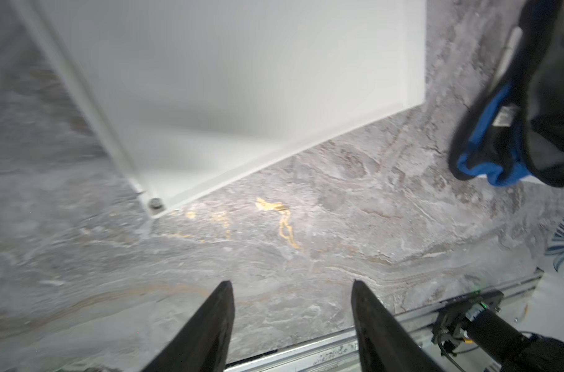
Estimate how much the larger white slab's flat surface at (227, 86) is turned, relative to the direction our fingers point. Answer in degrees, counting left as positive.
-22
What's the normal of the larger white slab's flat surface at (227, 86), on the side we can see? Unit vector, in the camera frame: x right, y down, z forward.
(0.31, 0.35, -0.88)
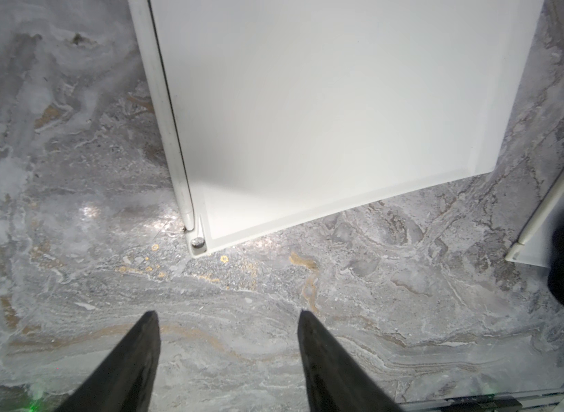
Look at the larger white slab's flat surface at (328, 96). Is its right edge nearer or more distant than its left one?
more distant
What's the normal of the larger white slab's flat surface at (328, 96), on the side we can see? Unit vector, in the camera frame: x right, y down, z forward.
(0.42, 0.37, -0.83)
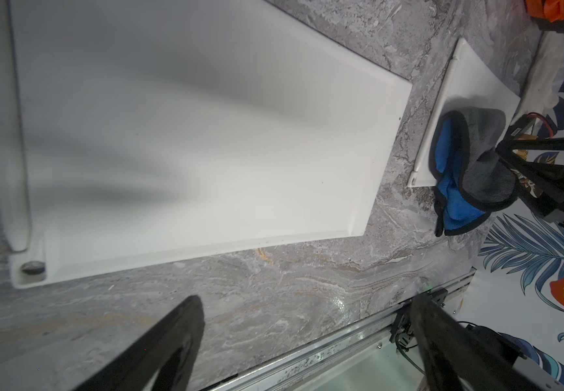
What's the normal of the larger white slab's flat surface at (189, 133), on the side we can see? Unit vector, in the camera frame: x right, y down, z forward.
(0.44, 0.39, -0.81)
